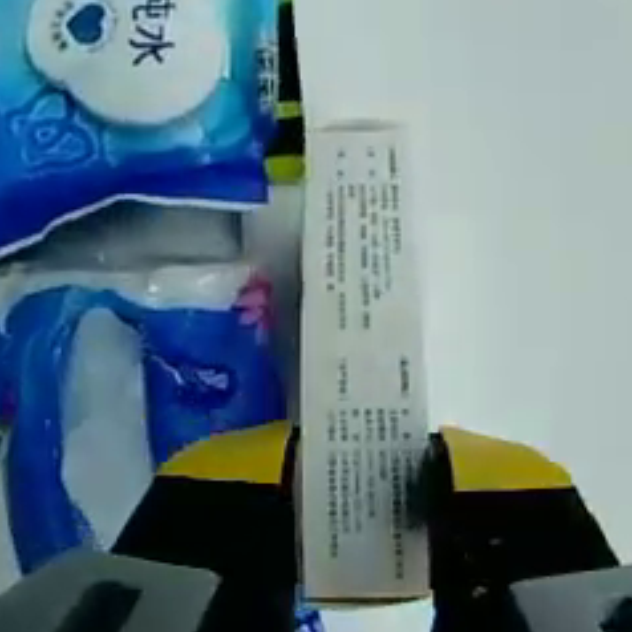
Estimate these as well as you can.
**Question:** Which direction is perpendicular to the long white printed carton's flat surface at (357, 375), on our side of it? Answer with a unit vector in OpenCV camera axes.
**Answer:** [0.00, -0.23, -0.97]

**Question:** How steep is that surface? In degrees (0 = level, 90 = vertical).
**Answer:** 12 deg.

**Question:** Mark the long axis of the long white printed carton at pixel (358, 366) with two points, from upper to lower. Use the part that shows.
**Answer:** (354, 123) and (363, 606)

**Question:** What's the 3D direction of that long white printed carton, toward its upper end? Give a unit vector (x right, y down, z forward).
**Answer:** [0.01, -0.97, 0.23]

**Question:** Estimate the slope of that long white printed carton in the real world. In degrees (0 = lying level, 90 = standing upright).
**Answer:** 9 deg.

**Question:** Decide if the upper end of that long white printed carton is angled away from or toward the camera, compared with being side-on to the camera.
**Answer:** Away.

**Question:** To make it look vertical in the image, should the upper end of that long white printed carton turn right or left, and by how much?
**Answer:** Turn it right by 1 deg.

